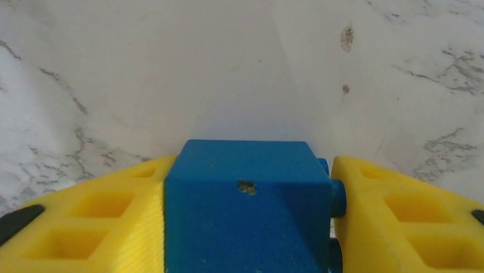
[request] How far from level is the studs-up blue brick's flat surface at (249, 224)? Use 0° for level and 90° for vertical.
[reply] 4 deg.
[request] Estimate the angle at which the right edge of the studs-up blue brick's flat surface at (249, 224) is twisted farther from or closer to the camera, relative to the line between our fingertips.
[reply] Farther from the camera by 2 deg.
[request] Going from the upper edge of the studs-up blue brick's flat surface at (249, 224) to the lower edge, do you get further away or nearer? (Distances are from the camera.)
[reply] Further away.
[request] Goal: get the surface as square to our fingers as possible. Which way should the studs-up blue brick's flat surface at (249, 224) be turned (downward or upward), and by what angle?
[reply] Turn it downward by 29 deg.
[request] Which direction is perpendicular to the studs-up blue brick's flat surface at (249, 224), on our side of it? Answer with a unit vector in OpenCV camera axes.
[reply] [-0.02, 0.20, -0.98]
